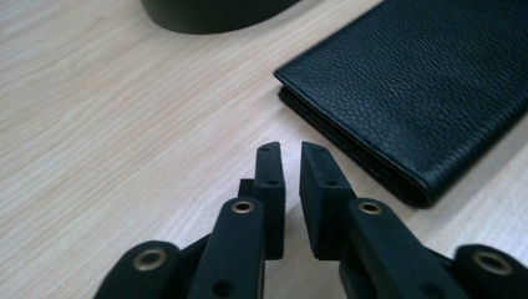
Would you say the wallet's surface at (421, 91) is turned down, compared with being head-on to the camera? No
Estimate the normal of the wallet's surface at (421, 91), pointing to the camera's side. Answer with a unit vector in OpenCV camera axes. [-0.14, -0.53, -0.84]
